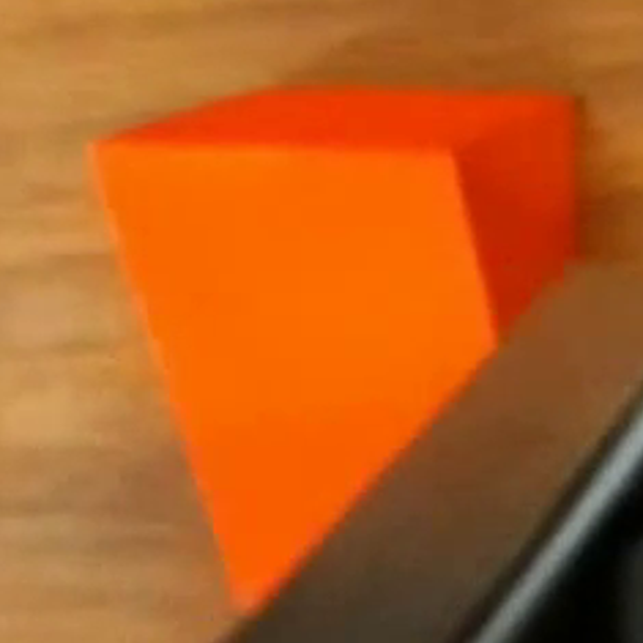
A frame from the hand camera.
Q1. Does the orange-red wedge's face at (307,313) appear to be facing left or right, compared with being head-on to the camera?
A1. left

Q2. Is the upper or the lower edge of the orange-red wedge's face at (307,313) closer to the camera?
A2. upper

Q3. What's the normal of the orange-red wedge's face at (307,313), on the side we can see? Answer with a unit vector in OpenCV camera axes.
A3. (-0.41, 0.56, -0.72)

